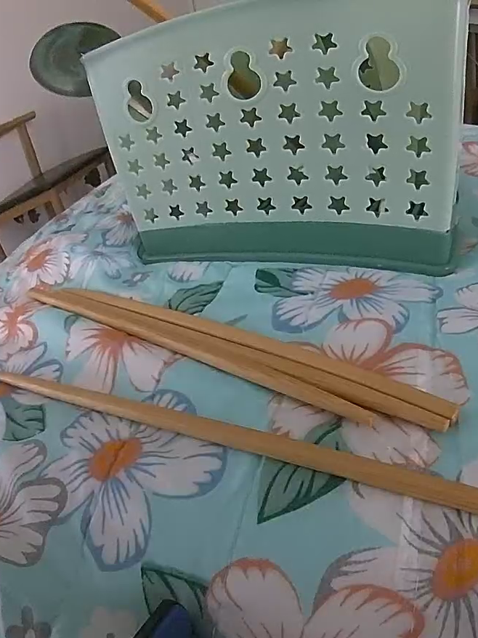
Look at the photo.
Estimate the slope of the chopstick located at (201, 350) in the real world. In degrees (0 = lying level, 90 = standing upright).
1°.

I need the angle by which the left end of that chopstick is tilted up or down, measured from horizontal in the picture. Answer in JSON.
{"direction": "up", "degrees": 21}

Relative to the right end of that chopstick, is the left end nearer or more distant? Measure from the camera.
More distant.

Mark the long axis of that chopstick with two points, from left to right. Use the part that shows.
(30, 289) and (374, 420)

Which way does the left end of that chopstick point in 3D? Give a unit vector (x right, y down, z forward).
x=-0.74, y=-0.25, z=0.62

